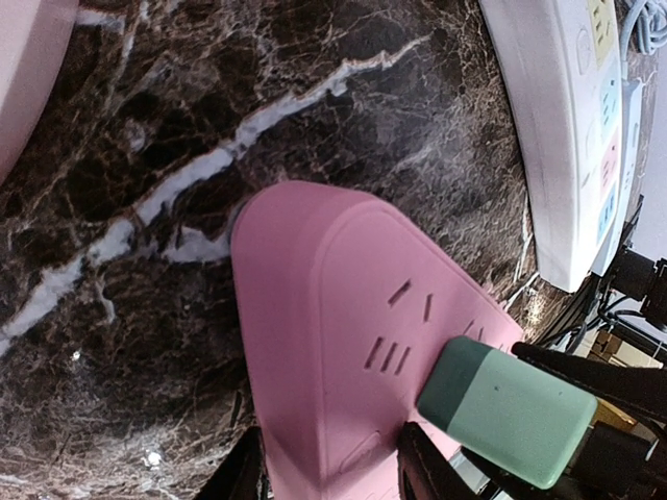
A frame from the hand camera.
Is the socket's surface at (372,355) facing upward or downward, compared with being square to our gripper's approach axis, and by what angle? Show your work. Normal (right, down, forward): x=0.62, y=0.21, z=-0.75
Fingers: x=-0.02, y=-0.40, z=0.92
Result: 7 degrees up
